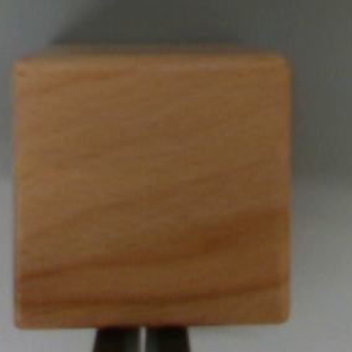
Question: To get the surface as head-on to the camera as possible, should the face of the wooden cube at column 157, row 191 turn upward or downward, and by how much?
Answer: turn it 12° up

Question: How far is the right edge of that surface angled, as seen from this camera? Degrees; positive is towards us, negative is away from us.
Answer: -1

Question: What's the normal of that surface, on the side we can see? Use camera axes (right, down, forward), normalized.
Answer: (0.05, 0.18, -0.98)

